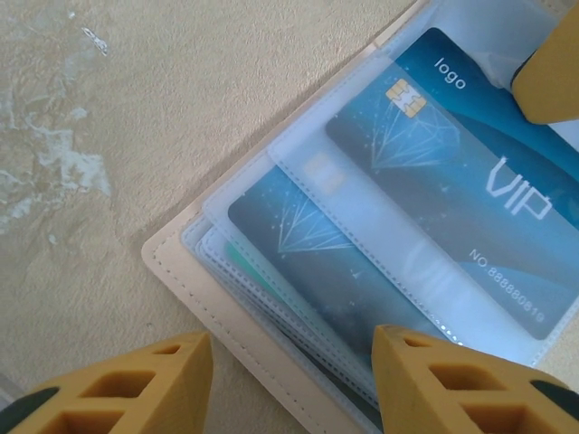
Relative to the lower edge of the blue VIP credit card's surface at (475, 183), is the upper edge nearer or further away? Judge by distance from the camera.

further away

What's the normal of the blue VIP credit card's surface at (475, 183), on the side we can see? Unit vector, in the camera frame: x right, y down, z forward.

x=0.07, y=-0.14, z=-0.99

